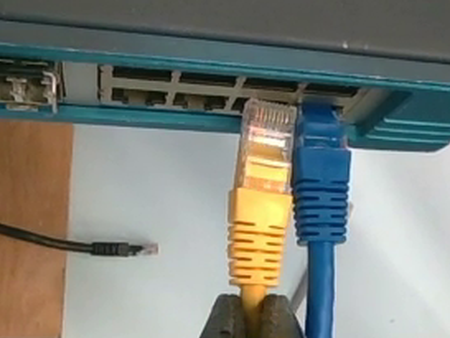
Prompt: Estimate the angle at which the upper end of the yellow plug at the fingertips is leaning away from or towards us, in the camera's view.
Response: 16 degrees away

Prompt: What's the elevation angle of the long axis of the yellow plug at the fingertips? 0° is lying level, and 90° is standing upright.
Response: 2 degrees

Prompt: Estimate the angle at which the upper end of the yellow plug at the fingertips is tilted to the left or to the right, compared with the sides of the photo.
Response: 5 degrees right

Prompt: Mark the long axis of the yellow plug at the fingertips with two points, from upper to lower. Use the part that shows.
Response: (270, 101) and (254, 288)

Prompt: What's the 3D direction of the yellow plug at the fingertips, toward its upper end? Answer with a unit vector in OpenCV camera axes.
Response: x=0.10, y=-0.95, z=0.31

